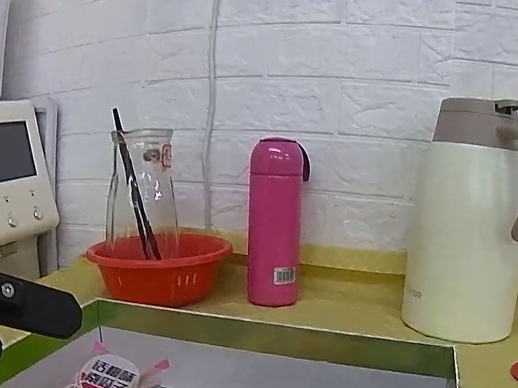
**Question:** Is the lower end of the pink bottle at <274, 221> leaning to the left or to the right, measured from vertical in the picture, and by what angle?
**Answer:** 2 degrees to the left

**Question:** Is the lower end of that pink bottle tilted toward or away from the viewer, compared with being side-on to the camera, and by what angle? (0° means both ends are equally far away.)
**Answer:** 6 degrees away from the viewer

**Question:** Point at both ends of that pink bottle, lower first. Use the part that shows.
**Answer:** <271, 306> and <278, 137>

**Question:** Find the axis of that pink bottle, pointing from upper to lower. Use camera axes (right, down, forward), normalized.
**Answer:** (-0.03, 1.00, 0.04)

